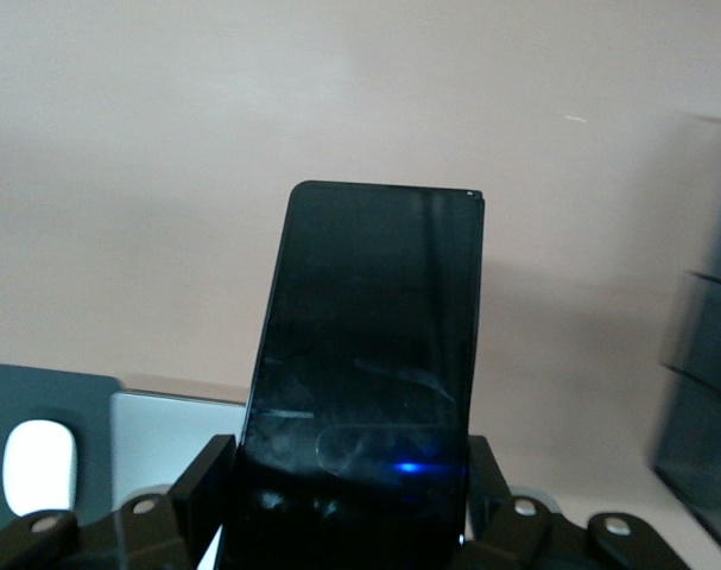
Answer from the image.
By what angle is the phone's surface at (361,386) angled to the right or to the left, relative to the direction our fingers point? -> 5° left
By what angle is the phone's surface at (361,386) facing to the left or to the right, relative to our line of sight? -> 7° left
